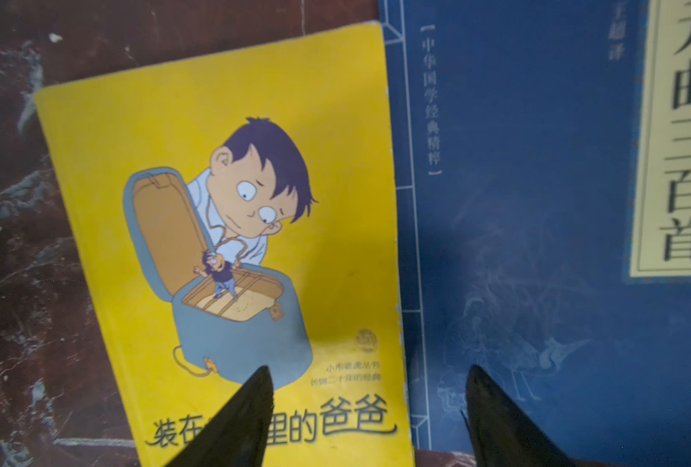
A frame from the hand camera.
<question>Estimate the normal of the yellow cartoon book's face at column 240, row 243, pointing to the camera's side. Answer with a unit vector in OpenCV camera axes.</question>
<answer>[-0.17, 0.19, -0.97]</answer>
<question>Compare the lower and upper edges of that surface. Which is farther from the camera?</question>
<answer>lower</answer>
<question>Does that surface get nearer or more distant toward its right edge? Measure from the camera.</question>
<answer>nearer</answer>
